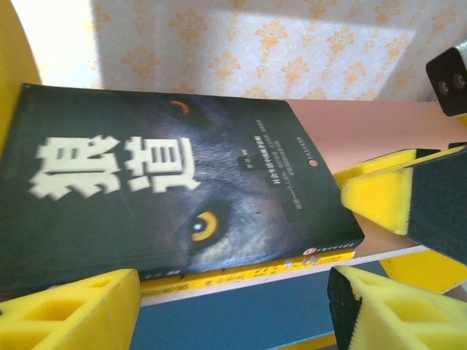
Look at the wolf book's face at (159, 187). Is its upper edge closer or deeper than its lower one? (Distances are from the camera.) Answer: Deeper.
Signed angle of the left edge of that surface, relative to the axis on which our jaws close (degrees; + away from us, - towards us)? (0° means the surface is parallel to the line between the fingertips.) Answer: -16
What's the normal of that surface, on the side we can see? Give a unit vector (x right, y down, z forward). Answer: [0.25, -0.63, -0.73]
